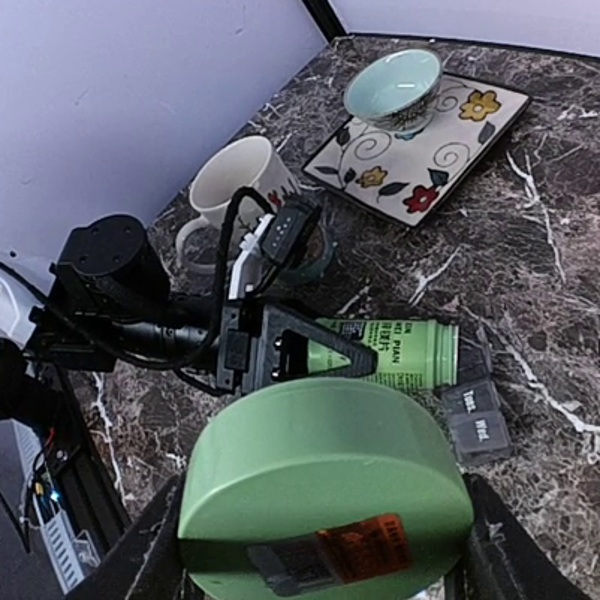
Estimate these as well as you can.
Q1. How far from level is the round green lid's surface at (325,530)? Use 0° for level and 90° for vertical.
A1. 67°

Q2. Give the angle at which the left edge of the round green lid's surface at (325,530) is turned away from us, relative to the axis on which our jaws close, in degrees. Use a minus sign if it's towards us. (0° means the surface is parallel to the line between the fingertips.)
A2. -4

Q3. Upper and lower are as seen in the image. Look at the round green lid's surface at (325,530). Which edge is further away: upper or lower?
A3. lower

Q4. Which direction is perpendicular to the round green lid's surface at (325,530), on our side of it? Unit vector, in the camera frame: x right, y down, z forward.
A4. (0.03, 0.42, -0.91)

